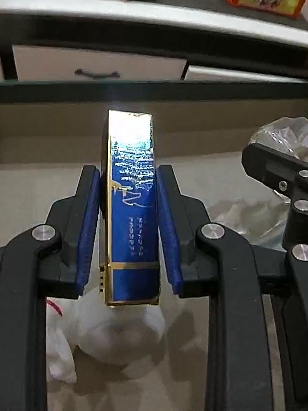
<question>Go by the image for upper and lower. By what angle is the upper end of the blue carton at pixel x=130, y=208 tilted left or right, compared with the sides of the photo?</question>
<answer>Left by 2 degrees</answer>
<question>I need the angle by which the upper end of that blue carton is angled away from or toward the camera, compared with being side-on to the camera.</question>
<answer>Away from the camera by 20 degrees</answer>
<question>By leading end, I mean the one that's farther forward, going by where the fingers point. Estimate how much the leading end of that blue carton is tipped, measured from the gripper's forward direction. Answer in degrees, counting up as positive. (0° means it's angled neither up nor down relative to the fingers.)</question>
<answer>36</answer>
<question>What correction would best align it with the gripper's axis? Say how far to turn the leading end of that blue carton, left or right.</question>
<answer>Turn it right by 1 degree</answer>
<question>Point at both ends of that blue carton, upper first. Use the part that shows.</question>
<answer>x=127, y=109 and x=133, y=306</answer>
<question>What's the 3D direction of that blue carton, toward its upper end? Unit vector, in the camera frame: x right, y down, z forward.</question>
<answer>(-0.07, -0.95, 0.31)</answer>
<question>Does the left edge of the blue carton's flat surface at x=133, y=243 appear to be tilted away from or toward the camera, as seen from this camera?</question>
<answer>Toward the camera</answer>
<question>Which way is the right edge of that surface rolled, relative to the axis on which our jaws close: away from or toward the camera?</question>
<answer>Away from the camera</answer>
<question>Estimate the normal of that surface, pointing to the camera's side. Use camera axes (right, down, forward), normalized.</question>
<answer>(0.34, -0.25, -0.91)</answer>
